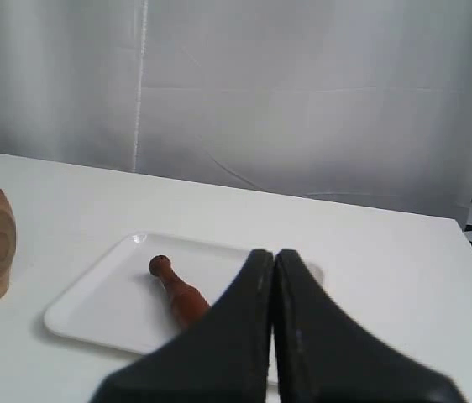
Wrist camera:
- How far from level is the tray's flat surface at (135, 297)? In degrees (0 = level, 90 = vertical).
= 1 deg
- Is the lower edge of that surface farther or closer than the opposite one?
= Closer
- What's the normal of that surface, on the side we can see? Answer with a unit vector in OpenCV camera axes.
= (0.08, -0.90, -0.44)
